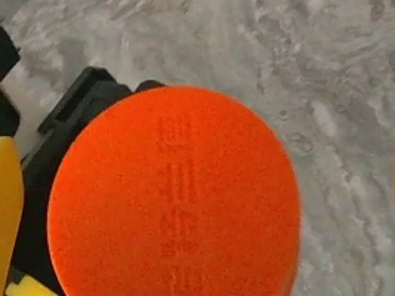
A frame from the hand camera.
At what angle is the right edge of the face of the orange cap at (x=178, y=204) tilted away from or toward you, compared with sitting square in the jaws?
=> 1 degree toward
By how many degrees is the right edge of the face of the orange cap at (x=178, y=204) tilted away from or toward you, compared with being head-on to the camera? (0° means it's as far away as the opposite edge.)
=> 4 degrees toward
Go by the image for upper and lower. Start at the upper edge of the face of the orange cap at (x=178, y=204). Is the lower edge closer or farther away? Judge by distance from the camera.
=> Closer
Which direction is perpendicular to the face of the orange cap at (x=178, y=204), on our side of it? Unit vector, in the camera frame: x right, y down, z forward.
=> (-0.04, -0.36, -0.93)
